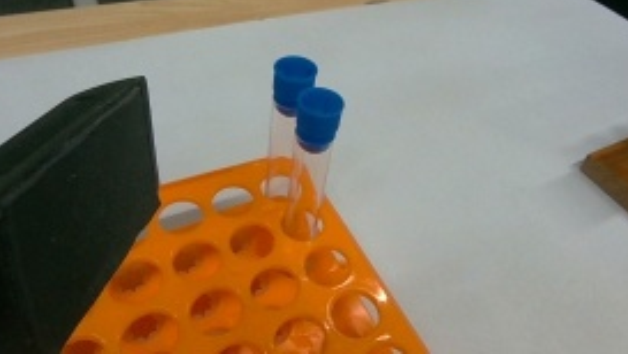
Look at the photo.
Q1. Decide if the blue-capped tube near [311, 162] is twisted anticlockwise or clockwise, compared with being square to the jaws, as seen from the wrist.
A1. clockwise

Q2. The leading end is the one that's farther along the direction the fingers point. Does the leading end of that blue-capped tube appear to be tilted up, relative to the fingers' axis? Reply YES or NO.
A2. NO

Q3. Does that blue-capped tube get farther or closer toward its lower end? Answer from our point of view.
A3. farther

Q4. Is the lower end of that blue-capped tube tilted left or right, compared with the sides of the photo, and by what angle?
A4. 9 deg left

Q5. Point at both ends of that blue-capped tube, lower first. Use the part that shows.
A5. [299, 240] and [322, 88]

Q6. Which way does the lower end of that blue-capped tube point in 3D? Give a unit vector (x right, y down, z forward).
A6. x=-0.10, y=0.66, z=0.74

